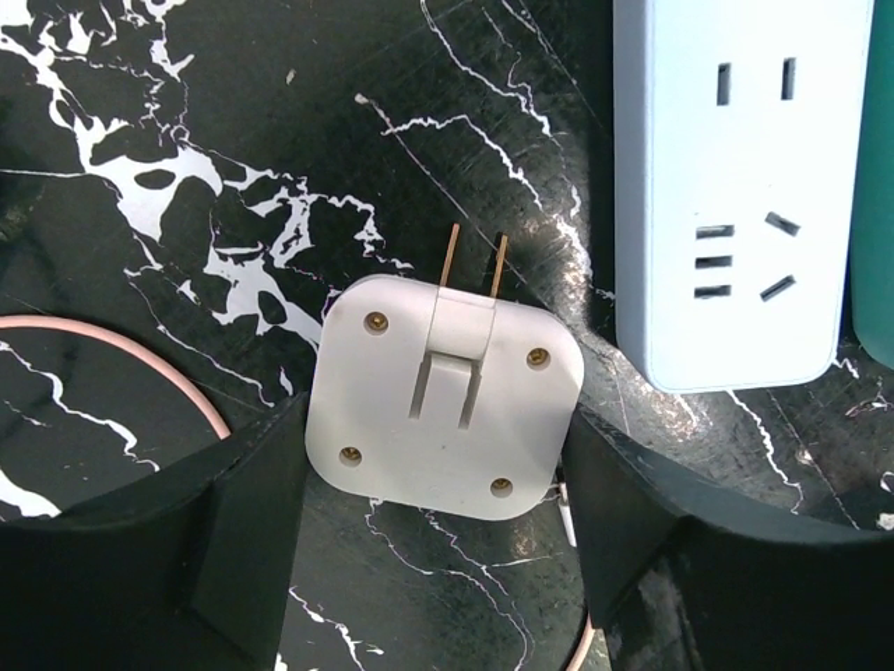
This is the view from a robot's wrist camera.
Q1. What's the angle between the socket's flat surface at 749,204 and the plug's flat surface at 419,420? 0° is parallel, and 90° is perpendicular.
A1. 2 degrees.

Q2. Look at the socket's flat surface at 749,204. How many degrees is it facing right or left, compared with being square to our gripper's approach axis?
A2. 1 degree left.

